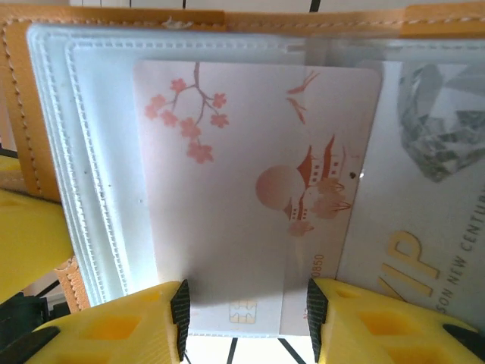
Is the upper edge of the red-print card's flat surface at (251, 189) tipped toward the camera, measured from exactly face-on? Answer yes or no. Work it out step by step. Normal (right, down, forward): x=-0.09, y=0.42, z=-0.91
Result: Yes
